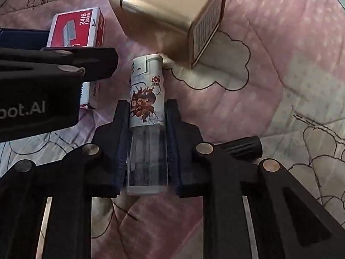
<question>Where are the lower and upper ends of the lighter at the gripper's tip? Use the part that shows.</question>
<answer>(148, 195) and (146, 54)</answer>
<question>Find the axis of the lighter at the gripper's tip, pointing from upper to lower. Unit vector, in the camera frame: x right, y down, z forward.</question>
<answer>x=0.07, y=0.94, z=-0.34</answer>
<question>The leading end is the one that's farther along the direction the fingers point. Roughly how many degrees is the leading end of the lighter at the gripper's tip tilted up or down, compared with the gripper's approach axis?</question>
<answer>35° up.</answer>
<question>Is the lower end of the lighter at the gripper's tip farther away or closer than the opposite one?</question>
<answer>Closer.</answer>
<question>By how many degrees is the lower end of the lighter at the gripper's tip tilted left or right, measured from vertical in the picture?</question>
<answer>1° right.</answer>
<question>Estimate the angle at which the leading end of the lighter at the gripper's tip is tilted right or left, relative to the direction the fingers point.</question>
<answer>1° left.</answer>
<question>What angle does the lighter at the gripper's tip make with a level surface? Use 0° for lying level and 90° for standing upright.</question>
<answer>11°.</answer>
